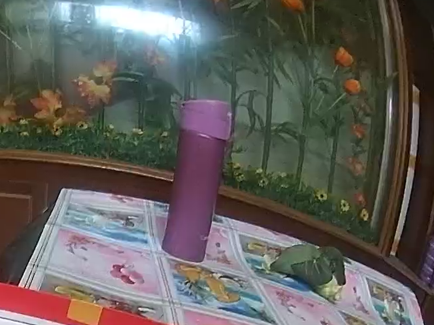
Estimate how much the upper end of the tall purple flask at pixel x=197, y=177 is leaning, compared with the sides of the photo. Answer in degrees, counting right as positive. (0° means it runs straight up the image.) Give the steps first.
Ends: upper x=205, y=95; lower x=181, y=258
Result: 8
